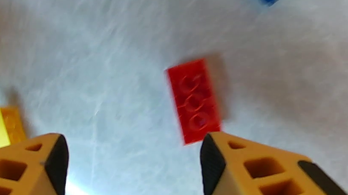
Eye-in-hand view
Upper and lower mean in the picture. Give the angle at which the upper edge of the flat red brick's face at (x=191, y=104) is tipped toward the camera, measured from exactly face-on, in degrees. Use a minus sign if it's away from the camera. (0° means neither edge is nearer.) -1
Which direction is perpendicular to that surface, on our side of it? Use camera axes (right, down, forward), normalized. x=-0.04, y=-0.05, z=-1.00
